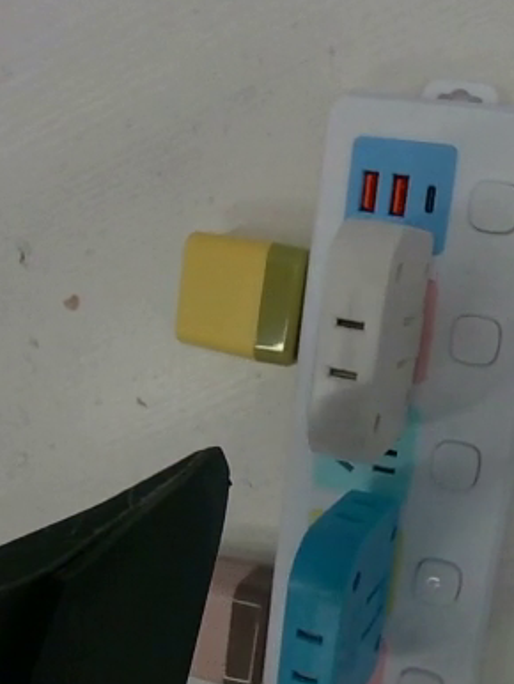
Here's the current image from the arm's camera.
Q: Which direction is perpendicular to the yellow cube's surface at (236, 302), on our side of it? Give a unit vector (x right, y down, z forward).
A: (-0.43, 0.10, -0.90)
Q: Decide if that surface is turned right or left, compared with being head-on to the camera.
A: left
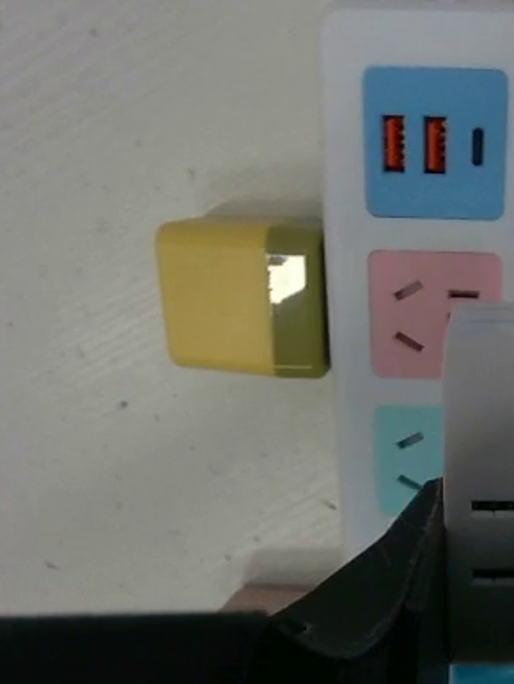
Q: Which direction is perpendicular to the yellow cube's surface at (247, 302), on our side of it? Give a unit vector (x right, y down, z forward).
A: (-0.33, 0.25, -0.91)
